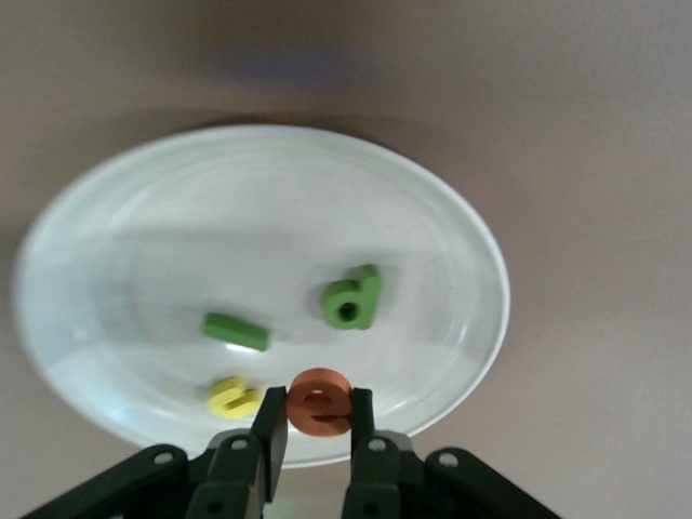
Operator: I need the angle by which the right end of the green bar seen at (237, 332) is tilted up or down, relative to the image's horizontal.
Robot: Down by 18°.
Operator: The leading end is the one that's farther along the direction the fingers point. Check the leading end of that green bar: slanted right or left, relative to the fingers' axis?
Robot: Right.
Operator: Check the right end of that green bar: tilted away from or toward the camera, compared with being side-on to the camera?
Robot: Away.
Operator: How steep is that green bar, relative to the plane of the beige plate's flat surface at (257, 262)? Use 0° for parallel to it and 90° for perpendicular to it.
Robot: 2°.
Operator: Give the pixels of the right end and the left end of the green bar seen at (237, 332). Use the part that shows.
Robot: (270, 343) and (202, 320)
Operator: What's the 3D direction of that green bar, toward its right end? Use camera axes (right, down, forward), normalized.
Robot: [0.87, 0.37, 0.33]
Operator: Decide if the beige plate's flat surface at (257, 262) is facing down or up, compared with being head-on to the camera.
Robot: Down.
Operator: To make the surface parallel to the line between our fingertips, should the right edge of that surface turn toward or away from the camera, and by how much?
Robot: Turn it toward the camera by 4°.
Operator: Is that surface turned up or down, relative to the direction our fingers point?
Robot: Down.
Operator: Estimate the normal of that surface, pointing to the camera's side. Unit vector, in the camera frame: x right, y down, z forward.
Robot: [0.08, 0.59, -0.80]
